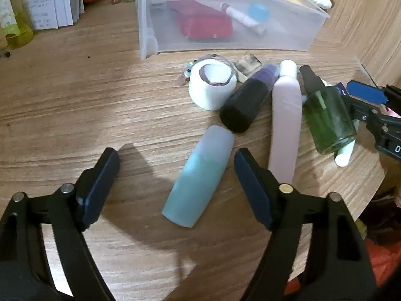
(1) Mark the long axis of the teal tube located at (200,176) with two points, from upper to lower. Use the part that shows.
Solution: (223,126) and (175,223)
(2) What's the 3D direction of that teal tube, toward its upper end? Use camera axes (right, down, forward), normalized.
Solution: x=0.41, y=-0.82, z=0.39
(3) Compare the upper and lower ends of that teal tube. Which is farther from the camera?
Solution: the upper end
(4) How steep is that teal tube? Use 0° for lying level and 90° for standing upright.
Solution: 2°
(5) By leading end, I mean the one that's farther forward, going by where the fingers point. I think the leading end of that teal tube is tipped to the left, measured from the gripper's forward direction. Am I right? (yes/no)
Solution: no
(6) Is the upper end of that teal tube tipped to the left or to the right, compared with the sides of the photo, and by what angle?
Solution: 27° to the right
